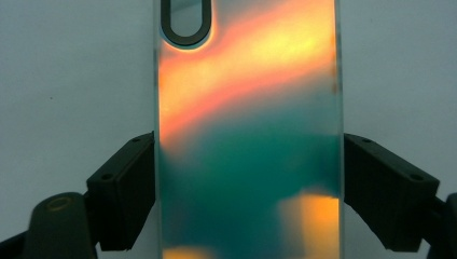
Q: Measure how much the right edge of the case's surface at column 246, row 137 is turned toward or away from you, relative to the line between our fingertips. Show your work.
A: Normal (right, down, forward): (0.01, 0.02, -1.00)
Line between the fingertips: (1.00, 0.00, 0.00)
Result: Away by 1°.
